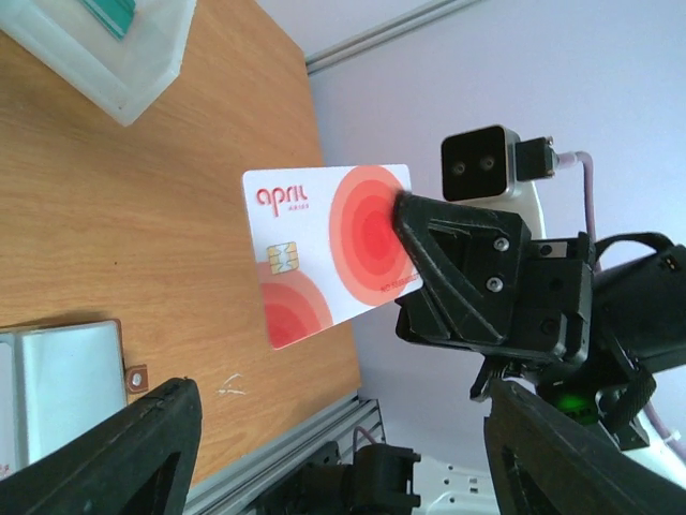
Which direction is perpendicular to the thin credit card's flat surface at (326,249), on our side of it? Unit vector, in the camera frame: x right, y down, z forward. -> [0.75, -0.02, -0.66]
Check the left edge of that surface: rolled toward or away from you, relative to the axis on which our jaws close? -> toward me
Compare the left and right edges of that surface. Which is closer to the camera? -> the left edge
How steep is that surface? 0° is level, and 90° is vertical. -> 22 degrees
